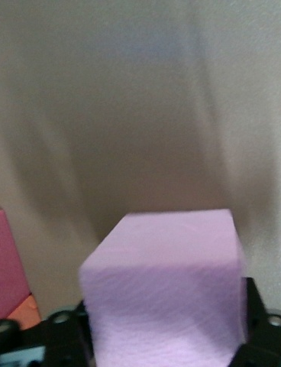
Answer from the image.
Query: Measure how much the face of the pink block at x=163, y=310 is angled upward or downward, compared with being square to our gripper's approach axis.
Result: 9 deg downward
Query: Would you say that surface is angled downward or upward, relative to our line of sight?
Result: downward
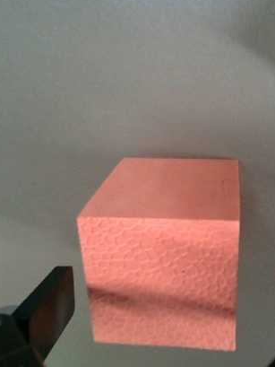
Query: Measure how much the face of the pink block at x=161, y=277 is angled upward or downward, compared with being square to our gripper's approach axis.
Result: 13 deg downward
